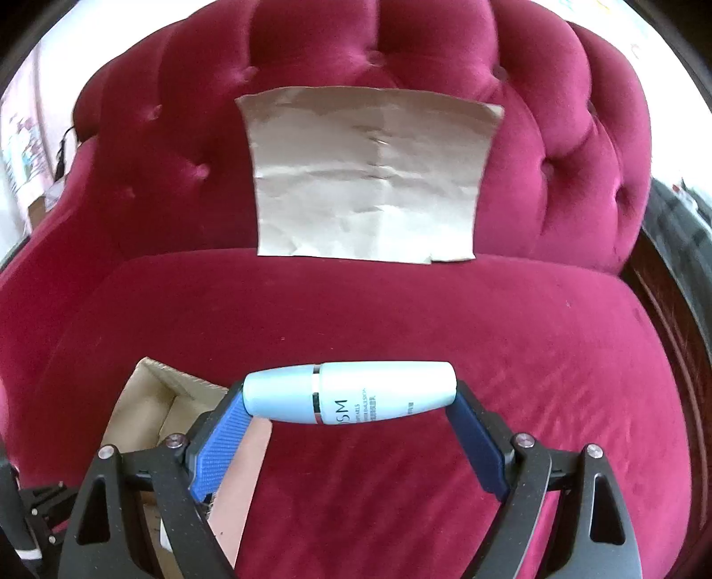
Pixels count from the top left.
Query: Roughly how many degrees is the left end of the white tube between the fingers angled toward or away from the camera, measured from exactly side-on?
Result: 3° away
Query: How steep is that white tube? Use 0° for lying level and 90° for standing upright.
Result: 1°
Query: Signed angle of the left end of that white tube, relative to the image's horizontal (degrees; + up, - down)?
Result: -4
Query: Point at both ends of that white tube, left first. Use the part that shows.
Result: column 243, row 396 and column 456, row 382
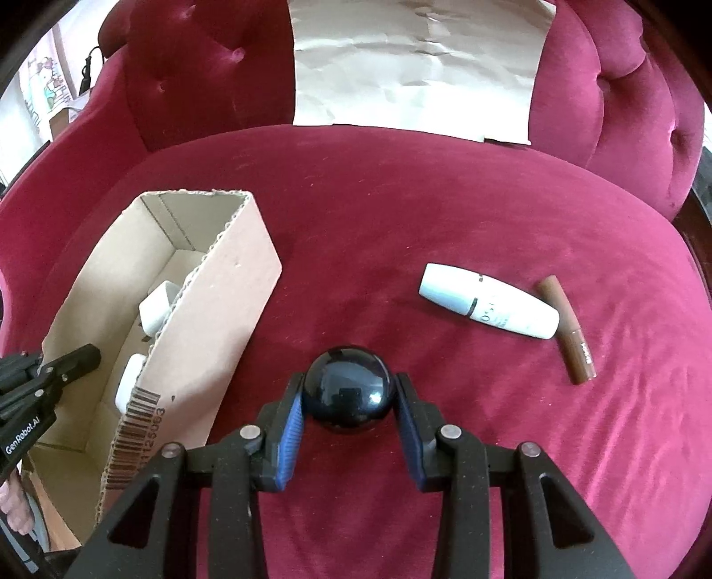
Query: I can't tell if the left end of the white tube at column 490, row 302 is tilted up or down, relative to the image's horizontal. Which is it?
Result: up
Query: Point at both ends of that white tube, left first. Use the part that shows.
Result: column 422, row 279 and column 556, row 328
